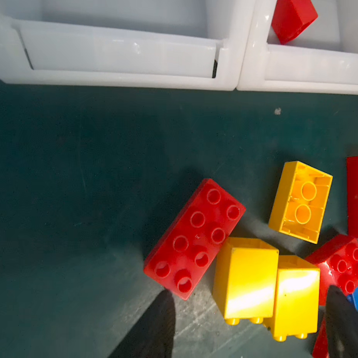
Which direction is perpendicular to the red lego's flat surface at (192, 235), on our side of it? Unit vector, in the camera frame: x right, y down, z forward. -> x=0.06, y=0.00, z=-1.00
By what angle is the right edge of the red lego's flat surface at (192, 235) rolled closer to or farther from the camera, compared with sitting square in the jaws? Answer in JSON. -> {"direction": "farther", "degrees": 18}
